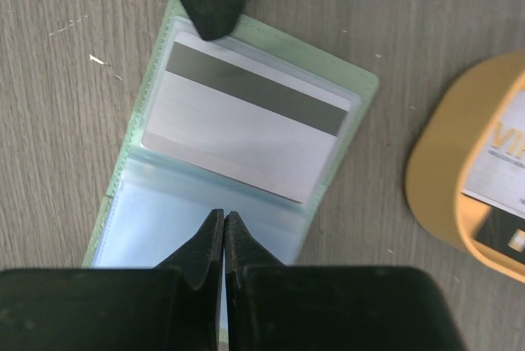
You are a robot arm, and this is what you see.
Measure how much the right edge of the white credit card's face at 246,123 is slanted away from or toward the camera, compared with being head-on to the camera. away by 7°
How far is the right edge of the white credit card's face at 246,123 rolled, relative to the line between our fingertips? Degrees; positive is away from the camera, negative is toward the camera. 4
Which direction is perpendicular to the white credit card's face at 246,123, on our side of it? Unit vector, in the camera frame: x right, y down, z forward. x=0.18, y=0.24, z=-0.96
